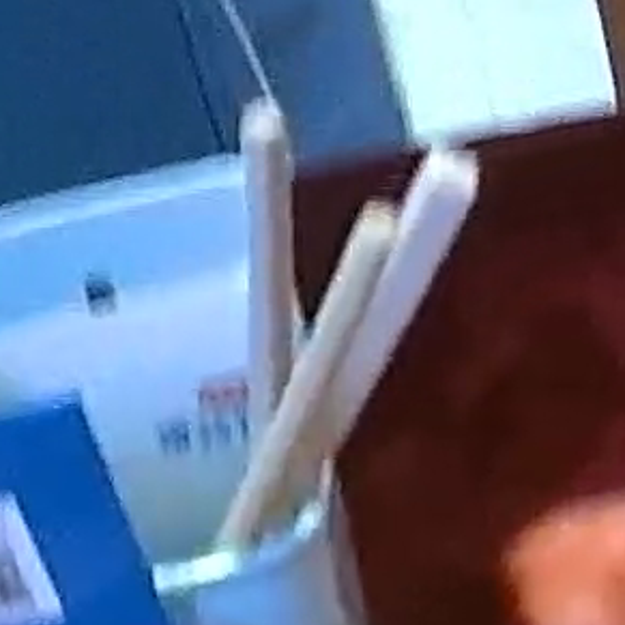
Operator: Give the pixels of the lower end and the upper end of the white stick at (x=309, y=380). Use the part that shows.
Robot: (x=228, y=552) and (x=387, y=206)
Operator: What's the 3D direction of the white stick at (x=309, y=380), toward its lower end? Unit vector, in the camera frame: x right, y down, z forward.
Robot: (-0.34, 0.76, 0.55)
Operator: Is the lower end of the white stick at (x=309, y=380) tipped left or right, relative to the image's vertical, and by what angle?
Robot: Left by 25 deg.
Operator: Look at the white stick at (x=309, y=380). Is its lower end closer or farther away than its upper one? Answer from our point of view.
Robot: Farther away.
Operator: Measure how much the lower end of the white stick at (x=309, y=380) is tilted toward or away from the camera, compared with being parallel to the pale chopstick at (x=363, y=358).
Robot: Toward by 1 deg.
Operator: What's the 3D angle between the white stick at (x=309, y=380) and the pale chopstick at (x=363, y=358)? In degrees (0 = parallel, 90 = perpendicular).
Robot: 2 deg.
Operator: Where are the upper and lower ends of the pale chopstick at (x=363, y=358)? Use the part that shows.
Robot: (x=468, y=154) and (x=252, y=560)
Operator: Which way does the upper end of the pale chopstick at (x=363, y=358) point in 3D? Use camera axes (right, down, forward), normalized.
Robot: (0.36, -0.74, -0.57)
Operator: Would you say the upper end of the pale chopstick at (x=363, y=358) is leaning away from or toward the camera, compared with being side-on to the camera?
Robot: Toward.
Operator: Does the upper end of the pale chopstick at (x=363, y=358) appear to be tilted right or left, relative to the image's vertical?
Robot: Right.
